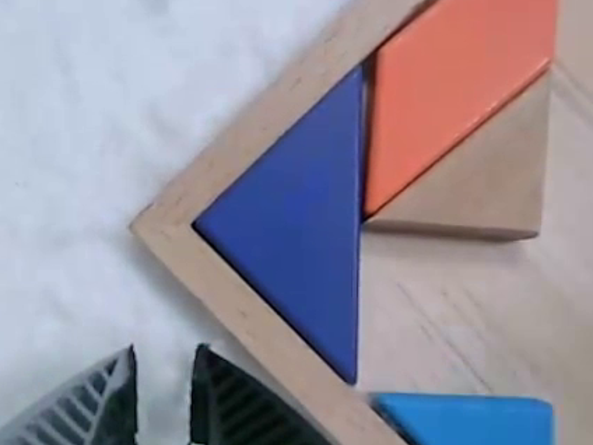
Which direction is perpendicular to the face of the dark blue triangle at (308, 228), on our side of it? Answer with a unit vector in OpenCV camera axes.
[0.09, -0.08, -0.99]
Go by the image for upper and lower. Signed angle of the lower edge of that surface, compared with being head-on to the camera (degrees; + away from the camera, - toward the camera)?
-4
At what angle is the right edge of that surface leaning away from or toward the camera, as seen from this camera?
Away by 6°
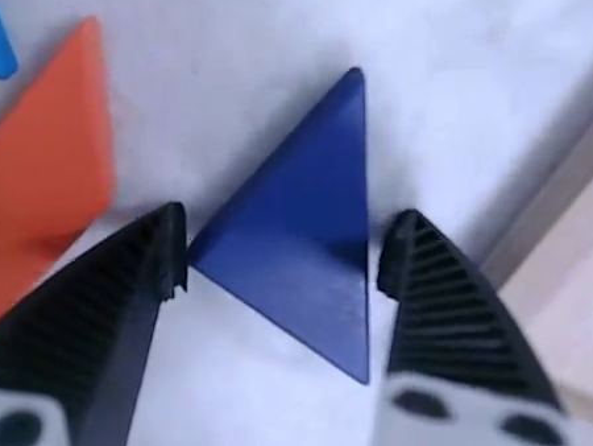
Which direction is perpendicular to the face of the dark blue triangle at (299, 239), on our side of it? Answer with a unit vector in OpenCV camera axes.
[0.08, 0.50, -0.86]
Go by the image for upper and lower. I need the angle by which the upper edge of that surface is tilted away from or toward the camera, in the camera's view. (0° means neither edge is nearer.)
Toward by 31°
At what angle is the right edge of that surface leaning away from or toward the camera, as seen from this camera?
Away by 5°
